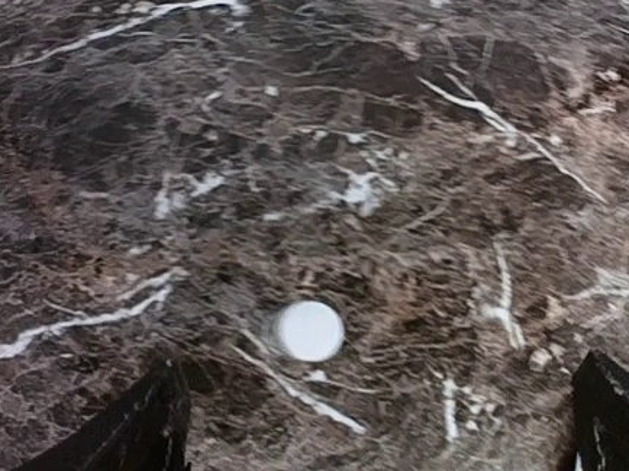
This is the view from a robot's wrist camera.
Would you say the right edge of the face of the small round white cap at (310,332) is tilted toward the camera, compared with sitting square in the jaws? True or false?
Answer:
false
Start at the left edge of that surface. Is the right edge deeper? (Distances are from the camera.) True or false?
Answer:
true
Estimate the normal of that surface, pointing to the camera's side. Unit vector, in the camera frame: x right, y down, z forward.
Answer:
(0.19, -0.17, -0.97)
